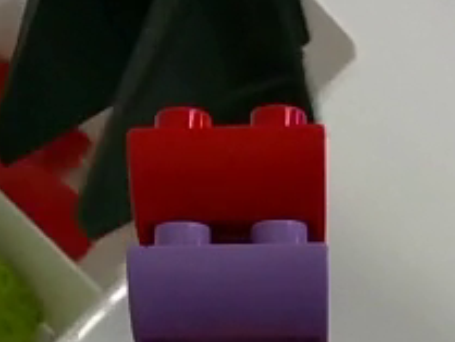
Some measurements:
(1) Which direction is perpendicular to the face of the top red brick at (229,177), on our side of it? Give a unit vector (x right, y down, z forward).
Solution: (-0.10, 0.13, -0.99)
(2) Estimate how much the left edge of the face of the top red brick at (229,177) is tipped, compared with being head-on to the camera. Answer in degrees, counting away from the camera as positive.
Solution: 6
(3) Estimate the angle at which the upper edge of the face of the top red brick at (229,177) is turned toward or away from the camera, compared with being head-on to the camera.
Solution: Toward the camera by 8 deg.
